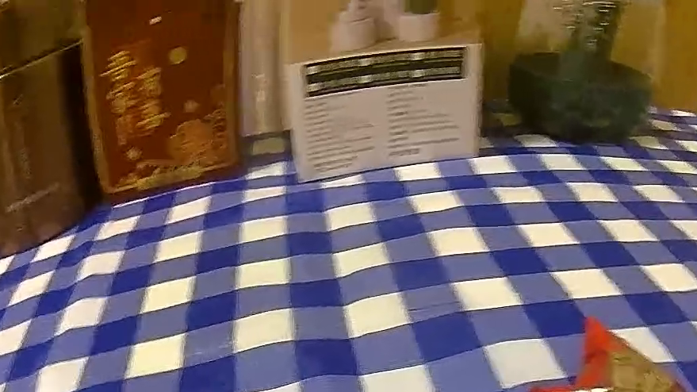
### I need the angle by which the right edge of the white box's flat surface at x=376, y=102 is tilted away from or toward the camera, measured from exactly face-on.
8 degrees away from the camera

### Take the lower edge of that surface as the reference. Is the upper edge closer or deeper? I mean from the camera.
closer

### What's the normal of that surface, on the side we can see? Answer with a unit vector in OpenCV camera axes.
[0.11, 0.37, -0.92]

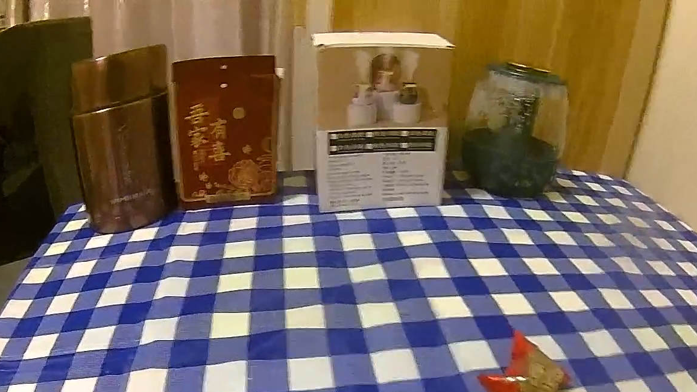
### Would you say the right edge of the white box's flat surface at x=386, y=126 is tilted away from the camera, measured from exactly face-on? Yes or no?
yes

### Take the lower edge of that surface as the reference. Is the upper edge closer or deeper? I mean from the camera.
closer

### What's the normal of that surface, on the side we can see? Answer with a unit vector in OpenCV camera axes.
[0.11, 0.38, -0.92]

